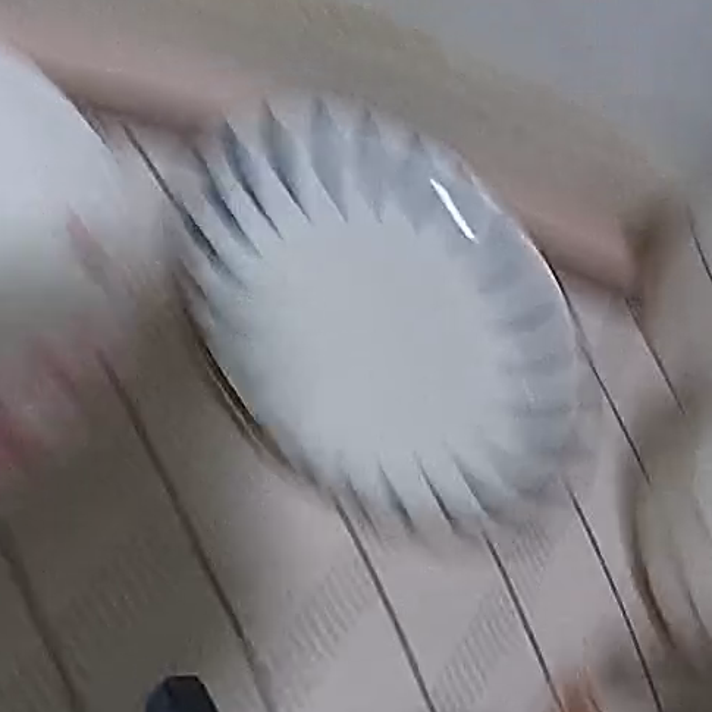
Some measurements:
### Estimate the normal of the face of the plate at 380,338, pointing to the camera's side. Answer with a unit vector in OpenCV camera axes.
(0.51, -0.43, -0.74)

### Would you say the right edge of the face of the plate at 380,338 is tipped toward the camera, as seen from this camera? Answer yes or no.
no

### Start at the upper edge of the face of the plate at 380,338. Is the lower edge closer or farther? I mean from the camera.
closer

